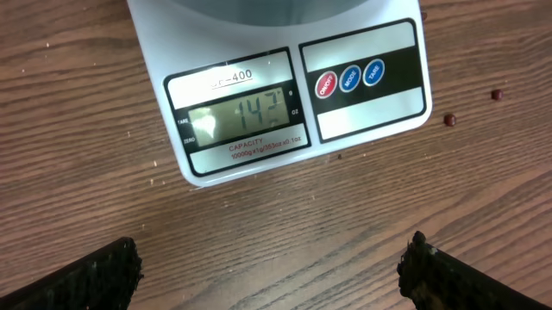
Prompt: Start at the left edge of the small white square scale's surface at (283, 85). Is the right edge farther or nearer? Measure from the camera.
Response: farther

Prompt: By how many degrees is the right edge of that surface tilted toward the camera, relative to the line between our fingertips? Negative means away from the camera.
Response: -8

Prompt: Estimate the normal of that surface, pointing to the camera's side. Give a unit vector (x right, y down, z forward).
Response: (0.13, 0.16, -0.98)

